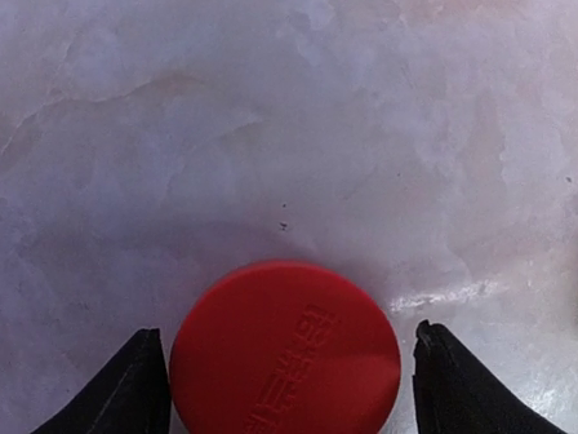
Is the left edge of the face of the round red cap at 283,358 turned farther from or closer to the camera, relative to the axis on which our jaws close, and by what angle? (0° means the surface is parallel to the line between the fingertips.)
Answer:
Closer to the camera by 7°
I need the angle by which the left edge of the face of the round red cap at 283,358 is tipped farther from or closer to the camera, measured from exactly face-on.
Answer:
Closer to the camera by 6°
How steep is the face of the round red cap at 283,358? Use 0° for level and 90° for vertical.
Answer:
3°
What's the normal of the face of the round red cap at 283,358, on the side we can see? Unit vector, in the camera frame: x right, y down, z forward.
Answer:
x=0.12, y=-0.10, z=-0.99
